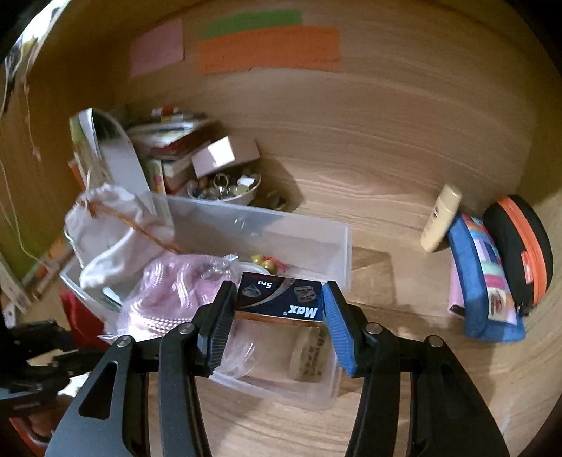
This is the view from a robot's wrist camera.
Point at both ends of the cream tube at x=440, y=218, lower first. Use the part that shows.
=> x=424, y=250 and x=454, y=186
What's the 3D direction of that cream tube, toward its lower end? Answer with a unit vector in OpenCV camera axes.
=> [0.03, 0.76, 0.65]
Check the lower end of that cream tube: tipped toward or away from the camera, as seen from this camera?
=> Away.
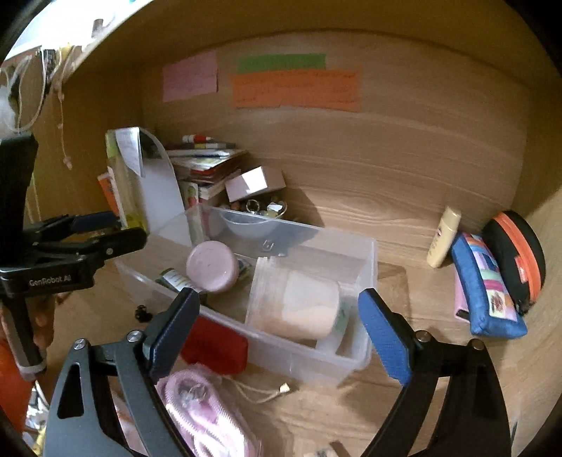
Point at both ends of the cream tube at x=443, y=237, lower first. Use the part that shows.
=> x=431, y=266 and x=453, y=208
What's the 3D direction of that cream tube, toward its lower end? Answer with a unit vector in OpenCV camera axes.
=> [0.03, 0.85, 0.52]
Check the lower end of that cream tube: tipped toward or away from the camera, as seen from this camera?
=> Away.
